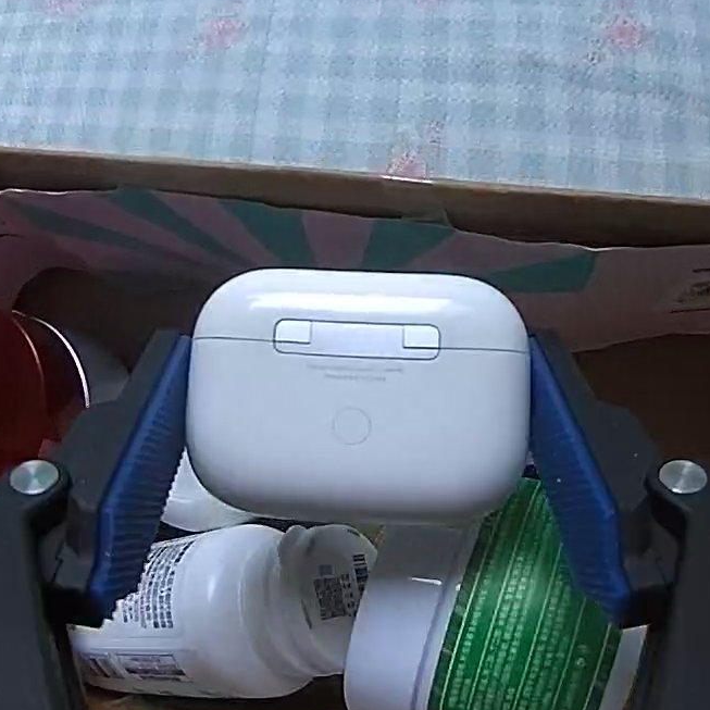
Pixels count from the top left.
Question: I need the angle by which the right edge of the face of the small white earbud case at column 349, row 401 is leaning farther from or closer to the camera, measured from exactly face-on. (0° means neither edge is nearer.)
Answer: Closer by 4°.

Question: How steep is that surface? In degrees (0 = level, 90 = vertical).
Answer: 8°.

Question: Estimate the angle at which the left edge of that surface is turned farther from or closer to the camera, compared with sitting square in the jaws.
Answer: Farther by 4°.

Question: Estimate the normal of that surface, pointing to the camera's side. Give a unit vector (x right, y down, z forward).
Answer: x=-0.06, y=-0.02, z=-1.00

